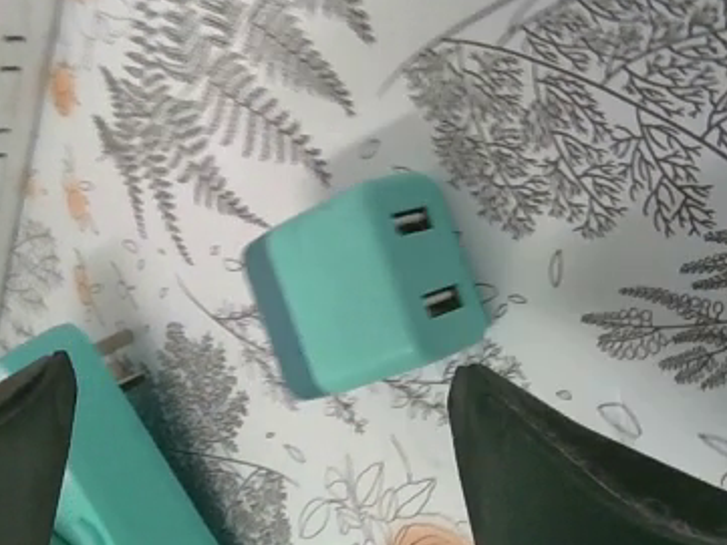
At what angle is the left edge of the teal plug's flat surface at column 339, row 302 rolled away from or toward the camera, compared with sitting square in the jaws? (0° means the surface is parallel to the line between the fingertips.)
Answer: away by 46 degrees
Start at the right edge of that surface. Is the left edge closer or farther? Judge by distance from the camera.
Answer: farther
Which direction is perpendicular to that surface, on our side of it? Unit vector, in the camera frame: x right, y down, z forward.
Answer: (-0.64, 0.19, -0.75)
